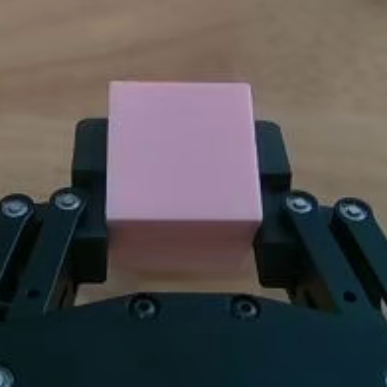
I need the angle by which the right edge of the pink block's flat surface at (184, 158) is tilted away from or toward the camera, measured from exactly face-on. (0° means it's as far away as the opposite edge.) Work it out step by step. Normal (right, down, forward): [0.02, -0.52, -0.86]
Result: Away by 1°
